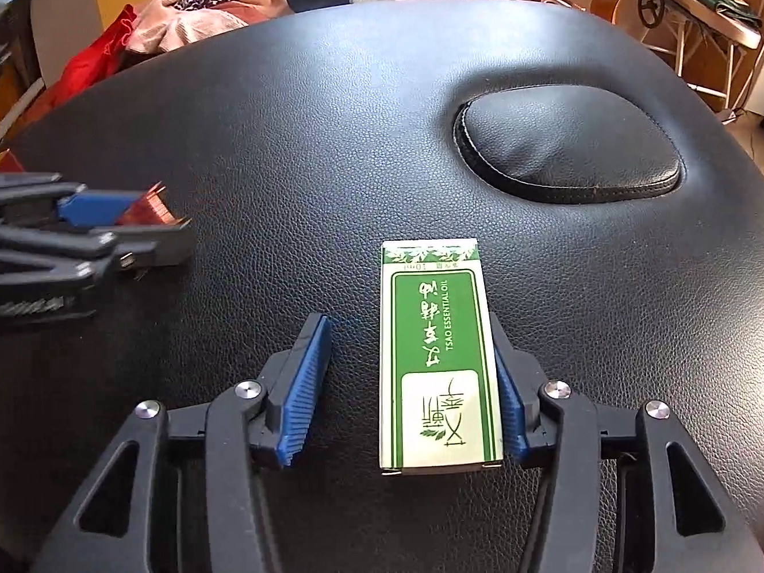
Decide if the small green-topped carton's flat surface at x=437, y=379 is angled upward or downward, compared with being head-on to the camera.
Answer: Up.
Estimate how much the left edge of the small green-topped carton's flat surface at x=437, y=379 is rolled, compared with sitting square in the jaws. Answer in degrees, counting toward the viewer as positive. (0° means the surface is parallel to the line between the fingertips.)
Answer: -5
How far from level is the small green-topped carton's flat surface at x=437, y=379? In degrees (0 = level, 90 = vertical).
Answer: 5 degrees.
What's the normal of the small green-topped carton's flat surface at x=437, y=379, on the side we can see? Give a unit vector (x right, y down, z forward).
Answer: x=-0.12, y=-0.52, z=-0.85
